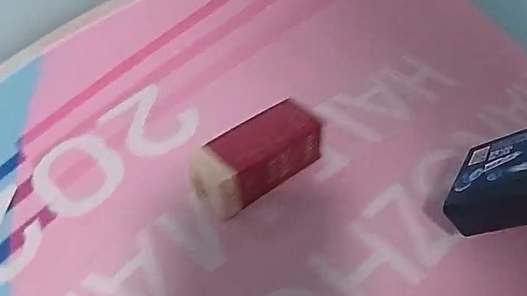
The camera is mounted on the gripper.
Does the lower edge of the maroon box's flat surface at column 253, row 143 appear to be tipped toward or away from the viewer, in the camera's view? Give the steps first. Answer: Normal (right, down, forward): x=-0.06, y=-0.70, z=-0.71
Result: toward the viewer
